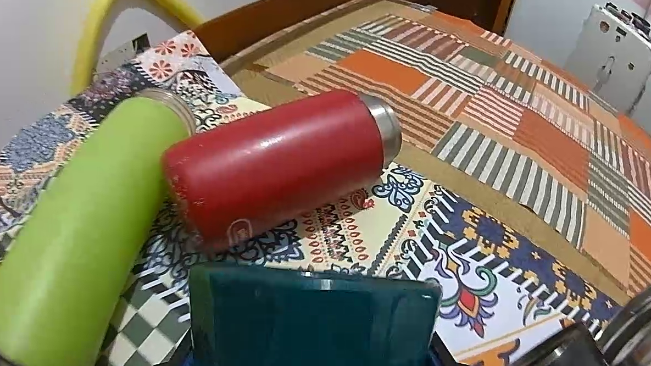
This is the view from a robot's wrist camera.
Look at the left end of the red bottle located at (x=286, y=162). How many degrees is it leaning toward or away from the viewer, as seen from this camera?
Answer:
21° toward
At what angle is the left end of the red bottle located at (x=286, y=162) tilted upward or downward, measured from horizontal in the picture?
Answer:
22° down
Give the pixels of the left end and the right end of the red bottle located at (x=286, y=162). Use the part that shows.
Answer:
(x=177, y=211) and (x=398, y=120)
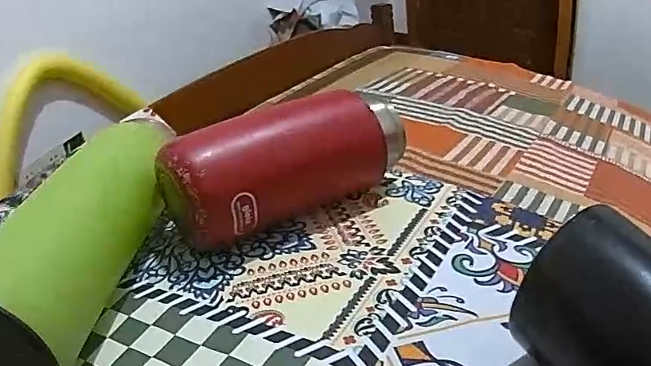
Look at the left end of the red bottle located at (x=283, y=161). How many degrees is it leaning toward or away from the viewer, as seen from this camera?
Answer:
25° toward
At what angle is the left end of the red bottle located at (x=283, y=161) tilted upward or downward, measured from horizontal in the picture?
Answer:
20° down
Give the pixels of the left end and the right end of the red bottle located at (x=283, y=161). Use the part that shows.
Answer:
(x=168, y=209) and (x=402, y=123)
